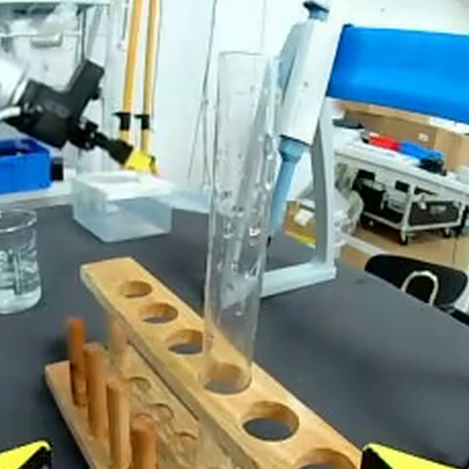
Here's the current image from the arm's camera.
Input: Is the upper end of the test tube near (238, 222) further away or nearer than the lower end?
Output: Nearer.
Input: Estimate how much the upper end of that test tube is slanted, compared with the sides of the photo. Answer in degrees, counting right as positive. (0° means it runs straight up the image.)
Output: 4
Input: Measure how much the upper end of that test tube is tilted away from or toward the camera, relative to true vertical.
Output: Away by 2 degrees.
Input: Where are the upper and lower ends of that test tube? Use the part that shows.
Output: (249, 53) and (225, 392)
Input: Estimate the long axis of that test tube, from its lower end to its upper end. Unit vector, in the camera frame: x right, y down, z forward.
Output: (0.07, -0.95, -0.29)
